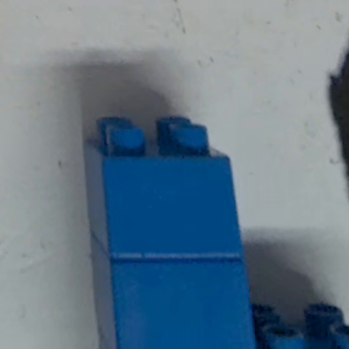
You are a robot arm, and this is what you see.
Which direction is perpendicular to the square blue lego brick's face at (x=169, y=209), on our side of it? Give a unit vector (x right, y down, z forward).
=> (0.20, 0.10, -0.98)
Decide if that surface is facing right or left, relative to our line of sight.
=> Right
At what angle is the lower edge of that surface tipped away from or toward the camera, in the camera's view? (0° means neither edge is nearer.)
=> 7° away
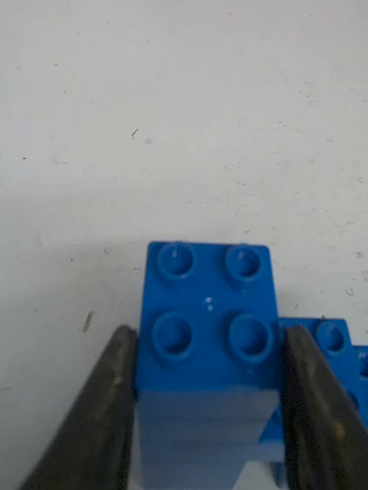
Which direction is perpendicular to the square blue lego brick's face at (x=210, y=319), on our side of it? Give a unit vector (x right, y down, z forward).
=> (-0.02, -0.51, -0.86)
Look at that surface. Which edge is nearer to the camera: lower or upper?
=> Lower
